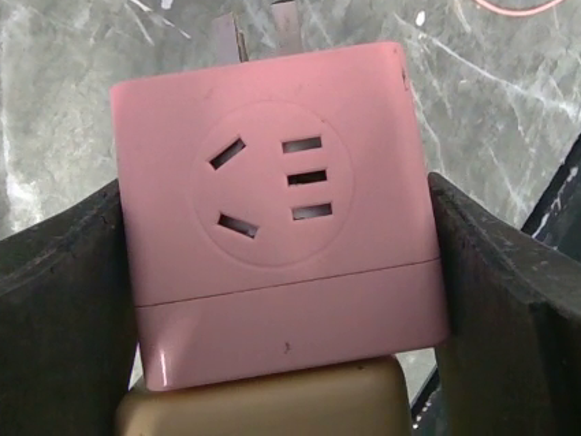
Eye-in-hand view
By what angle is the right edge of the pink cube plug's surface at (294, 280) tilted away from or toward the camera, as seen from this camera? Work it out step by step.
Normal (right, down, forward): [0.02, 0.05, -1.00]
Result: Away by 1 degree.
